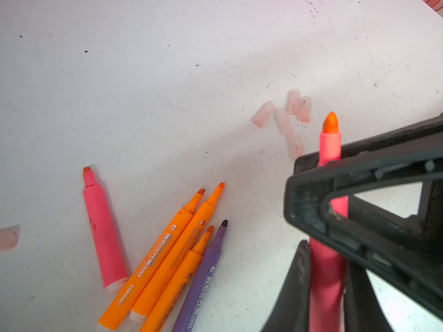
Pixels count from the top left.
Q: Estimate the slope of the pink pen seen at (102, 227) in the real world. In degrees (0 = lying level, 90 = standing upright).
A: 0 degrees
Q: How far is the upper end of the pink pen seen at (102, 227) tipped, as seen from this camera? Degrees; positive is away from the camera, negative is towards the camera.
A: 23
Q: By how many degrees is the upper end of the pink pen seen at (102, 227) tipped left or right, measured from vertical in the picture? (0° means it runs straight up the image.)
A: 15 degrees left
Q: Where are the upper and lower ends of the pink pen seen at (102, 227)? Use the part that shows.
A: (86, 166) and (119, 290)
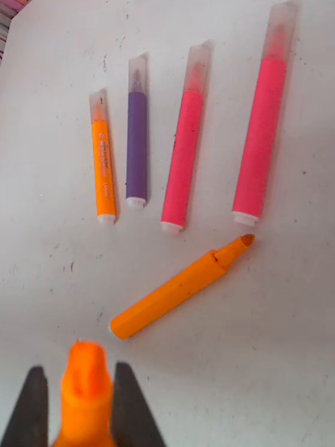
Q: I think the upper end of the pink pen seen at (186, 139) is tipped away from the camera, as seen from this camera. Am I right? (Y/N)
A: Y
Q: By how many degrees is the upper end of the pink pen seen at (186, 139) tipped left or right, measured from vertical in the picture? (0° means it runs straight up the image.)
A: 9 degrees right
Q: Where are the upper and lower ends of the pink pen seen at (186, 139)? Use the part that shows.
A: (202, 42) and (171, 233)
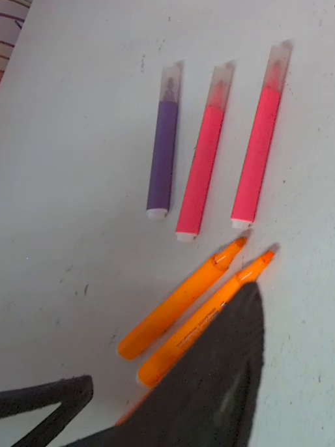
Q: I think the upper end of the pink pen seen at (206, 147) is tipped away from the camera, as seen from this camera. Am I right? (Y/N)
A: Y
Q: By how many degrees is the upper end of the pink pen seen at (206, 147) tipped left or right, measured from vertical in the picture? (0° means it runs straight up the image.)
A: 13 degrees right
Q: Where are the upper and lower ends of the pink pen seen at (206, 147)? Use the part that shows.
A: (226, 61) and (185, 242)
